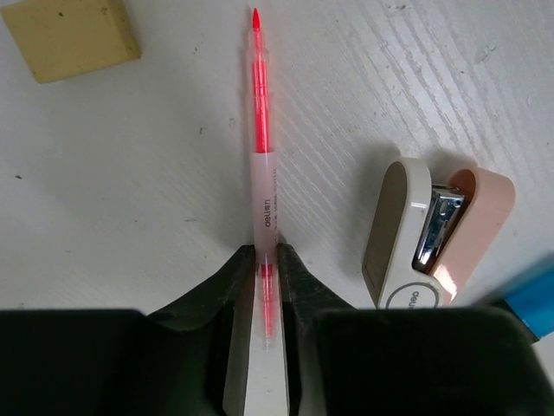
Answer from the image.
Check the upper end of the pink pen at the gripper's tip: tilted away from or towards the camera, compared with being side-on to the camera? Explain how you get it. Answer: Ends: upper (257,9); lower (268,337)
Axis, lower to upper (right, down, forward): x=-0.02, y=-0.92, z=-0.39
Result: towards the camera
